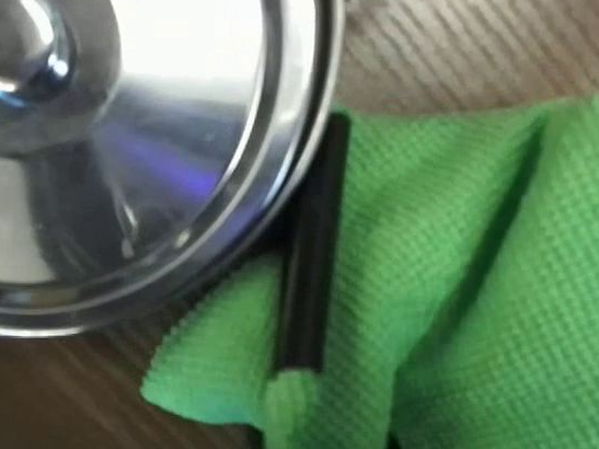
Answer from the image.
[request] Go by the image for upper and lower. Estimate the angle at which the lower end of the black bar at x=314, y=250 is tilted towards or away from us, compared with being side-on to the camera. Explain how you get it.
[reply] Ends: lower x=293, y=379; upper x=335, y=113
Axis, upper to lower (right, down, forward): [-0.14, 0.90, -0.41]
Result: towards us by 23 deg
